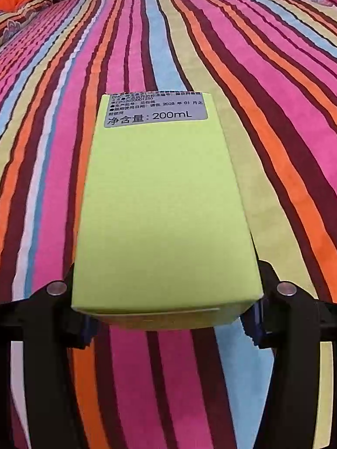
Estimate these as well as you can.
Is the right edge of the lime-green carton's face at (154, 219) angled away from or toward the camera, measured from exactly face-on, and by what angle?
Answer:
6 degrees toward
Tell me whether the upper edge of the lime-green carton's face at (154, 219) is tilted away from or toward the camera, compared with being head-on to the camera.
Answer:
away
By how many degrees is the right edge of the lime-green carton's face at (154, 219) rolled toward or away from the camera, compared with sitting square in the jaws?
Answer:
2 degrees toward
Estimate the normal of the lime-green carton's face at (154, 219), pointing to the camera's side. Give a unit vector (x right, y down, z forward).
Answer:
x=-0.05, y=-0.38, z=-0.92
